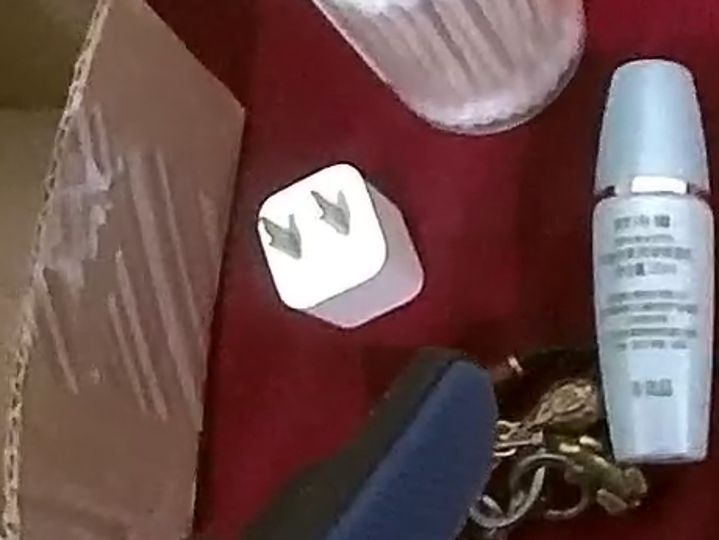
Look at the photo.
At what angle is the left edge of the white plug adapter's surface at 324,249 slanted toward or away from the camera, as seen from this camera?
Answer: 20 deg away.
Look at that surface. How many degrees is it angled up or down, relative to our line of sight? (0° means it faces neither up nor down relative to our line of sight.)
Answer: 6 deg up.
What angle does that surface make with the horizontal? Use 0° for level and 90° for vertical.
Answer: 11 deg.
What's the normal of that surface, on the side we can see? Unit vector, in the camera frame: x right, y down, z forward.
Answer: [-0.30, -0.08, -0.95]
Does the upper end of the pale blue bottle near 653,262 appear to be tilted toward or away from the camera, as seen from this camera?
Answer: Away.
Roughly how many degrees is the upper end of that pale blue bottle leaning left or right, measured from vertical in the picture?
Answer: 1 deg left.
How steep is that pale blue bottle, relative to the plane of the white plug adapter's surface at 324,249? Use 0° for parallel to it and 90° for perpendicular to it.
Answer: 10 deg.
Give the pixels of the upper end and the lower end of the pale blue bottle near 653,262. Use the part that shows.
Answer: 652,58 and 662,465
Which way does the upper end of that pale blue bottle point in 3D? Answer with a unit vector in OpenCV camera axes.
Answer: [0.09, -0.97, 0.24]
